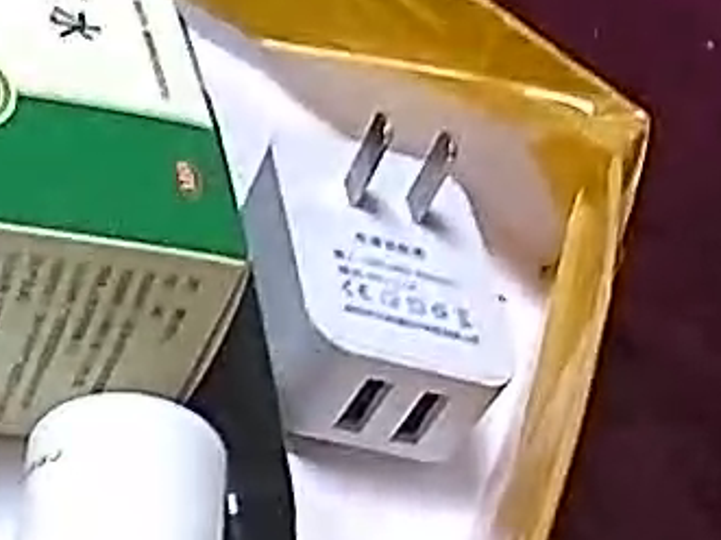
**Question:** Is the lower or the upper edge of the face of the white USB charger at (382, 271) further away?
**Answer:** upper

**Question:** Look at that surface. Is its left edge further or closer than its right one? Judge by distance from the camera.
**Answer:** closer

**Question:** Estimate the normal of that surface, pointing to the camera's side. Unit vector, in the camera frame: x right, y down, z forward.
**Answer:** [0.43, -0.67, -0.61]

